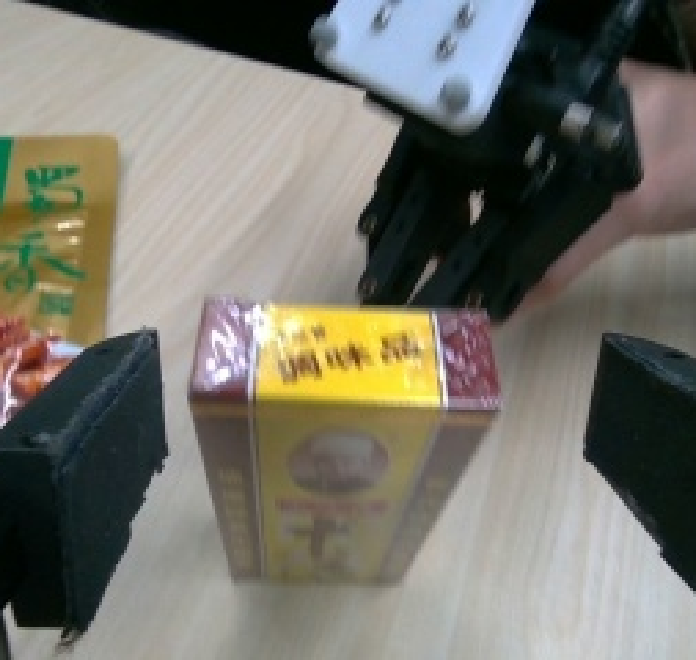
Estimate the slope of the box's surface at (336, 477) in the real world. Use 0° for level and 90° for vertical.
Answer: 87°.
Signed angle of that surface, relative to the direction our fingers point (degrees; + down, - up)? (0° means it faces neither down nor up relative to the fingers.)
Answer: 34
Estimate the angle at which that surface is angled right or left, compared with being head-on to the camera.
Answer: Left by 1°.
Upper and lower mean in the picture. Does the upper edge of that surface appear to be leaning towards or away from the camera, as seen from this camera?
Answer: Towards.
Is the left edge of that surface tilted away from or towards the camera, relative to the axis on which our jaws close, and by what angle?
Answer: Away by 1°.
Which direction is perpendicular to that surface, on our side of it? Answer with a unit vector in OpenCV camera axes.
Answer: [0.01, 0.78, -0.62]
